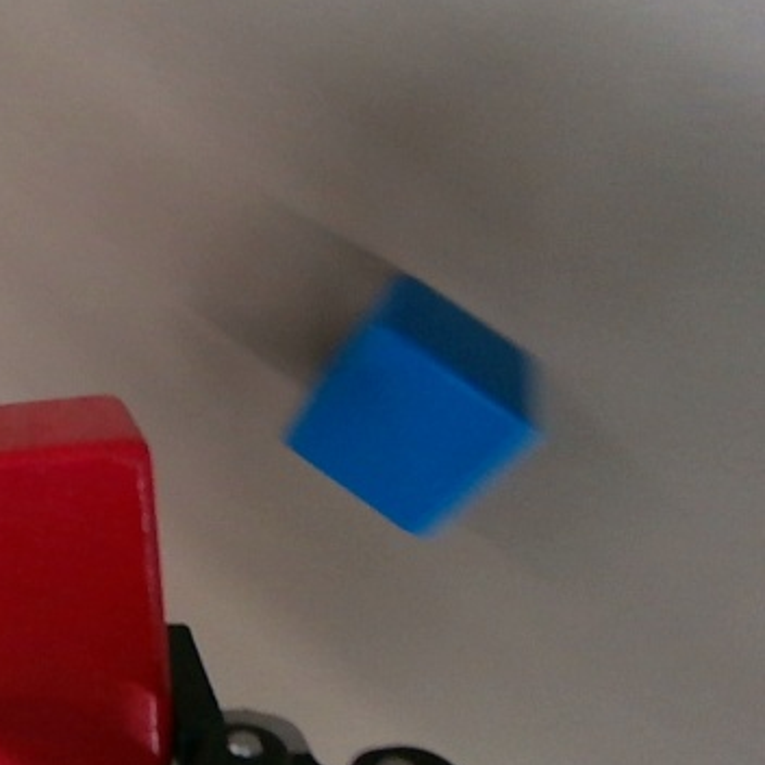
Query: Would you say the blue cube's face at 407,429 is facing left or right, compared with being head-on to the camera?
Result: Left.
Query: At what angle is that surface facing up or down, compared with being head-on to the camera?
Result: 26° down.
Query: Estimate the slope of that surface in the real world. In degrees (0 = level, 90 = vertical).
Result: 3°.
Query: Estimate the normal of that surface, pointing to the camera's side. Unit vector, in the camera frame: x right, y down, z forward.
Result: [-0.17, 0.39, -0.90]
